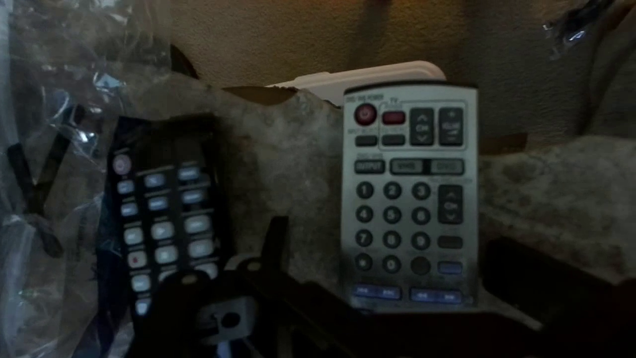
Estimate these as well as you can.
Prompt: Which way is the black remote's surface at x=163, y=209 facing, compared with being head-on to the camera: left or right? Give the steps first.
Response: Normal (right, down, forward): (-0.15, -0.03, -0.99)
Result: left

